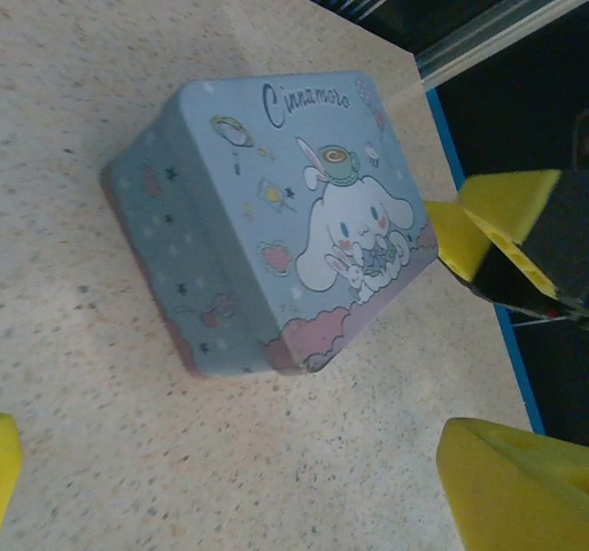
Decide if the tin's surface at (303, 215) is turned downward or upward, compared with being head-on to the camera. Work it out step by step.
Normal (right, down, forward): [0.74, -0.24, -0.63]
Result: up

